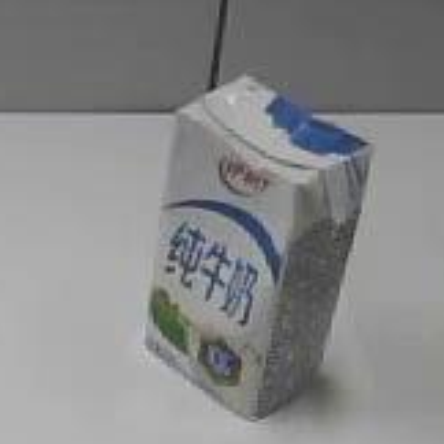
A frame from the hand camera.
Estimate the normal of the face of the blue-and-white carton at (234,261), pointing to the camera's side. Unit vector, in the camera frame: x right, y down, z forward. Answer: (-0.73, 0.23, -0.65)
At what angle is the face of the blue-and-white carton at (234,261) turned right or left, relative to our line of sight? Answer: 48° left.
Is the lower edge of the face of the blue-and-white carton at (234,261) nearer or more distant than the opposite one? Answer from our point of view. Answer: More distant.
